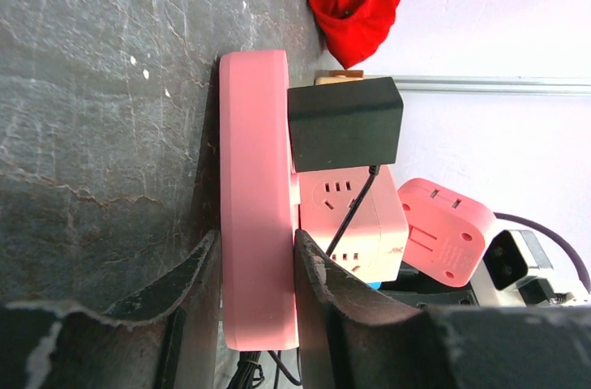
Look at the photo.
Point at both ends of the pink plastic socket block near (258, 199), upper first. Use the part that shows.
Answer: (256, 51) and (259, 350)
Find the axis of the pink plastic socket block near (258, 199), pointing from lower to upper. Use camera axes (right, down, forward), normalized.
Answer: x=-0.03, y=-0.99, z=0.14
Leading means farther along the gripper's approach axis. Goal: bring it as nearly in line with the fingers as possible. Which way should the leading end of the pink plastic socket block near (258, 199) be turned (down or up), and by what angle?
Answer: turn it down by 31 degrees
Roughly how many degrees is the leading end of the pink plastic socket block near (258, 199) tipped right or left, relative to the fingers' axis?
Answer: 0 degrees
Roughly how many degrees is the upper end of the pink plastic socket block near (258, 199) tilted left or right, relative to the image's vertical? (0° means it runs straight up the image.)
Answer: left by 1 degree
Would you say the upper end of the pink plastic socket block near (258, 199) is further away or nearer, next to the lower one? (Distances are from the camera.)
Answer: further away
